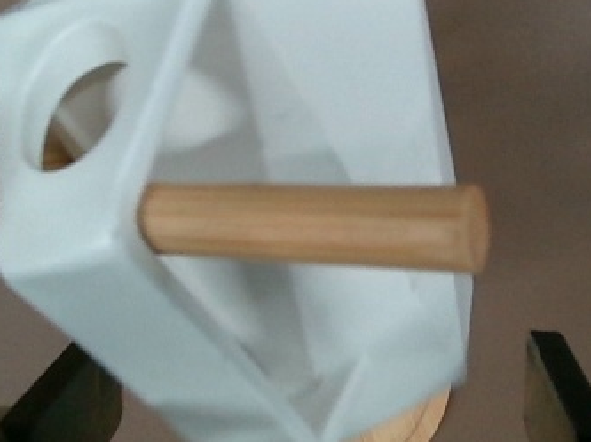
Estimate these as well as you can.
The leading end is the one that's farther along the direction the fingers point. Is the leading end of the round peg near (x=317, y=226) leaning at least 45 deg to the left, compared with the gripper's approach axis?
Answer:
yes
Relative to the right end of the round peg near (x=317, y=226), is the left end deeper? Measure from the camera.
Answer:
yes
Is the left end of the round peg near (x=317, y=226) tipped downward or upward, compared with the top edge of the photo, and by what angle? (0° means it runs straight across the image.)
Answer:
2 deg upward
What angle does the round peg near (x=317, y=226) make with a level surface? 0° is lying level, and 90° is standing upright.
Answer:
23 deg
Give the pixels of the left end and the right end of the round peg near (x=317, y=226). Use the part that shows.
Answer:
(x=140, y=219) and (x=490, y=233)
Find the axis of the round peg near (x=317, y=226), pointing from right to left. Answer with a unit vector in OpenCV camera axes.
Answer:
x=-0.85, y=-0.04, z=0.52
